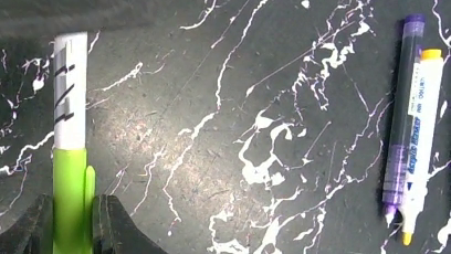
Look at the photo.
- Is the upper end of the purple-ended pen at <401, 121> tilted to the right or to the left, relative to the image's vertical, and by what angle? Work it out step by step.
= Ends: upper <413, 14>; lower <389, 223>
Result: 6 deg to the right
